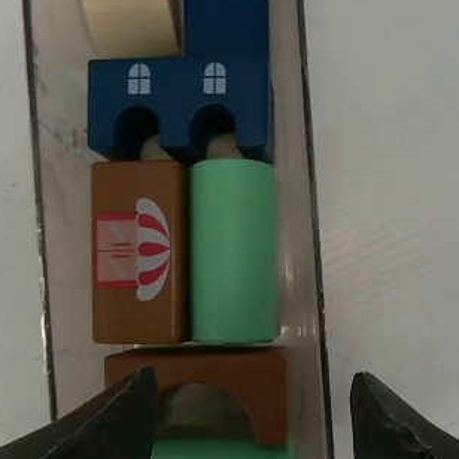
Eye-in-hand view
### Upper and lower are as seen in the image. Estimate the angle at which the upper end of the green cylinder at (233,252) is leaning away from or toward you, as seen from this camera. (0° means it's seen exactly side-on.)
8 degrees away

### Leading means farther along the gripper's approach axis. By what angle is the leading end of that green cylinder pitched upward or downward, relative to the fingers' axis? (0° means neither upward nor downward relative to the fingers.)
38 degrees up

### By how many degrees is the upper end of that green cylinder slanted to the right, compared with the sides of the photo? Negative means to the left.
-2

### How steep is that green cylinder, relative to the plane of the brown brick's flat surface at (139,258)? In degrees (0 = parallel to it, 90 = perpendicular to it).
0 degrees

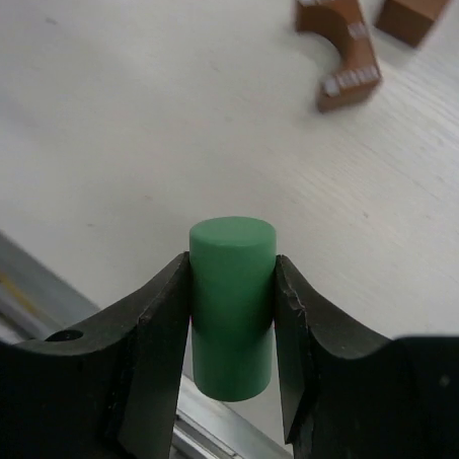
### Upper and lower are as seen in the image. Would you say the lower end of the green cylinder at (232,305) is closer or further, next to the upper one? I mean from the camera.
further

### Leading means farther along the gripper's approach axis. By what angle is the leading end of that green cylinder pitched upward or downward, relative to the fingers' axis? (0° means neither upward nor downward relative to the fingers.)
55 degrees up

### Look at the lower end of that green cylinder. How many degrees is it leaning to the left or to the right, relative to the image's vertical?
2 degrees left

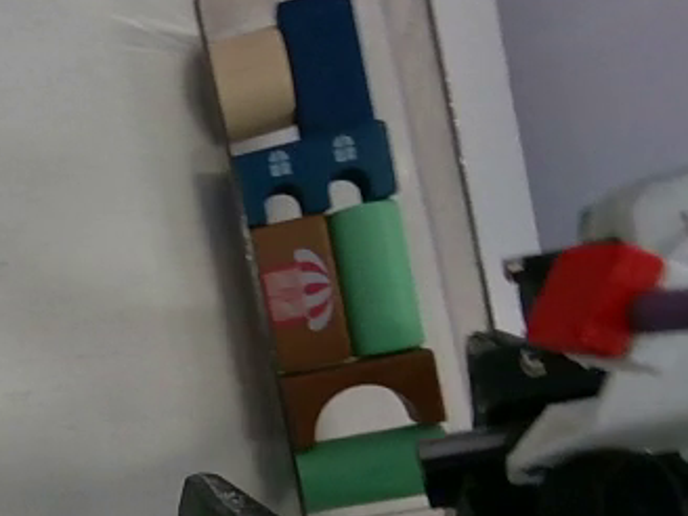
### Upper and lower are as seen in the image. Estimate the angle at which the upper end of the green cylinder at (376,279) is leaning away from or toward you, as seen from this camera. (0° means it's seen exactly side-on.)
0 degrees

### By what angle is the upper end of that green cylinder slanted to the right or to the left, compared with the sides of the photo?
10 degrees left

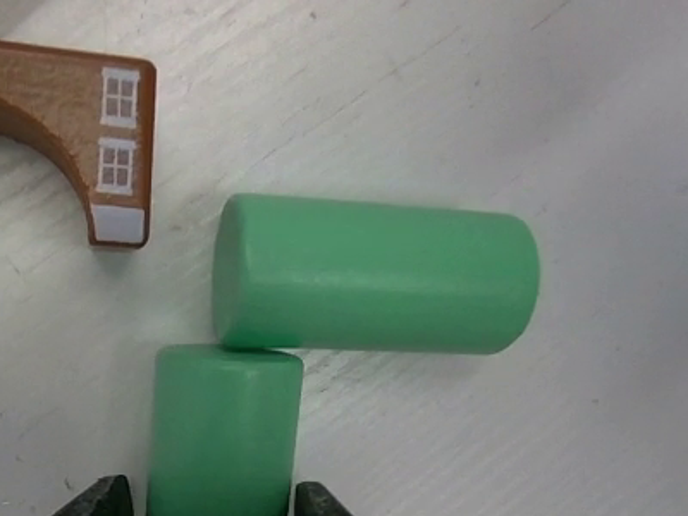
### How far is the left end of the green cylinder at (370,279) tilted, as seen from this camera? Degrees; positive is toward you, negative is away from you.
24

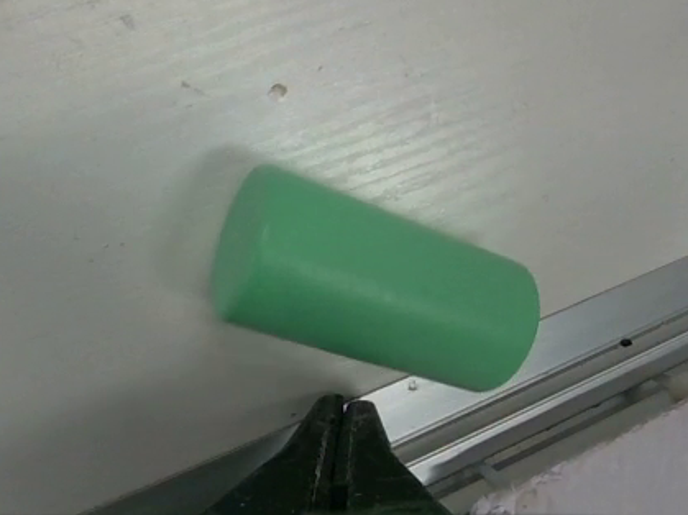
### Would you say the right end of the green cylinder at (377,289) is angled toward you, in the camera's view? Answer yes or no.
no

